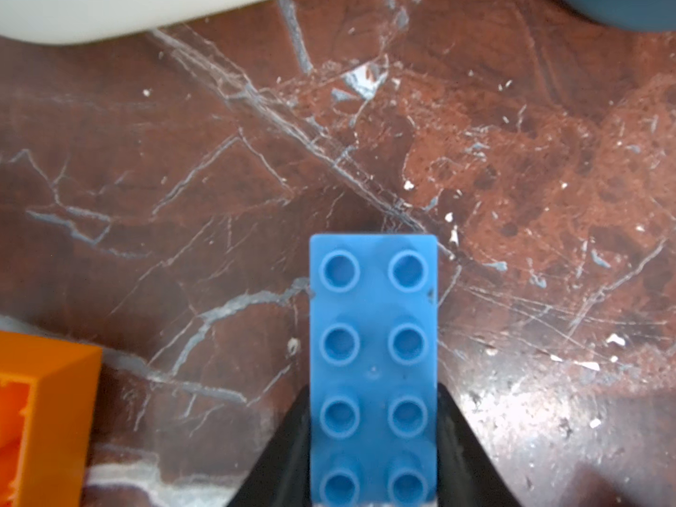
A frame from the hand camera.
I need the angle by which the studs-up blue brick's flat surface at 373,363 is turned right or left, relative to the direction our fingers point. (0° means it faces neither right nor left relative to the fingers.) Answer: 1° left
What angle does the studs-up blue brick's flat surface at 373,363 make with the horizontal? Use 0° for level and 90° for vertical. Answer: 3°
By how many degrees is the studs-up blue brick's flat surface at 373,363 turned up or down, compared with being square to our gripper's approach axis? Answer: 28° up
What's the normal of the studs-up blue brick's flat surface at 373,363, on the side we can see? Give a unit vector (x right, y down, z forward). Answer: x=-0.12, y=0.07, z=-0.99
